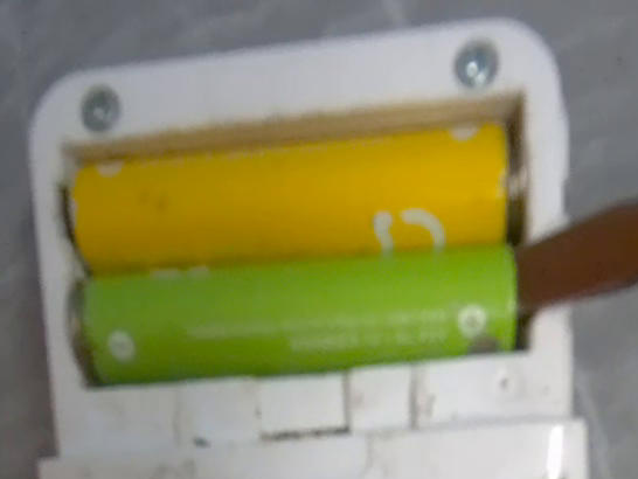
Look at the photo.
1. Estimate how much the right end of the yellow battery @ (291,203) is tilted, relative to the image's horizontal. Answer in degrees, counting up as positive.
6
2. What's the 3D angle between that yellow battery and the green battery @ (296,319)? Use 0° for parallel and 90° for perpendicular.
1 deg
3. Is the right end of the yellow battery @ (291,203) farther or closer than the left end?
closer
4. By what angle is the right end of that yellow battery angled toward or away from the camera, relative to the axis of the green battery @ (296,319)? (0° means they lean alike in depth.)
away from the camera by 1 deg
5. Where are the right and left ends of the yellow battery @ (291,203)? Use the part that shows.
(509,182) and (71,226)
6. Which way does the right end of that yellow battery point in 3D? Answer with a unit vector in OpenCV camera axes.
[0.99, -0.09, -0.11]
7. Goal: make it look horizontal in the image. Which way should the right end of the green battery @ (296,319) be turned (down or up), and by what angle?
turn it down by 5 deg
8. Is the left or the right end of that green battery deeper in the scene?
the left end
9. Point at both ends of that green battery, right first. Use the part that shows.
(514,300) and (74,338)
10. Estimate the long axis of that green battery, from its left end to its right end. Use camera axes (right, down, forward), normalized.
[0.99, -0.09, -0.12]
